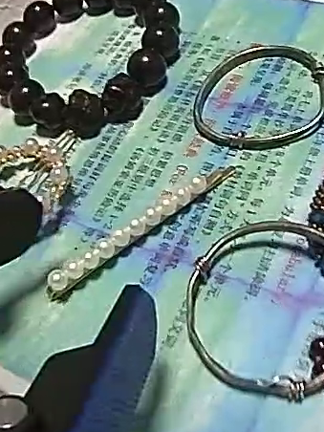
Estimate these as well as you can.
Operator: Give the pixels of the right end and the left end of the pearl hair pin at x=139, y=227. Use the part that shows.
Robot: x=231, y=162 and x=48, y=291
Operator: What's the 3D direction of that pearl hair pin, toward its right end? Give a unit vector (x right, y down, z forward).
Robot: (0.81, -0.57, 0.16)
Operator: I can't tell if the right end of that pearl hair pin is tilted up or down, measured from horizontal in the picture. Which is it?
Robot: Up
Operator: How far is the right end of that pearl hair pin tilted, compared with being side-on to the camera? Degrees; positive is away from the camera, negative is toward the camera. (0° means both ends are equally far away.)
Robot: 7
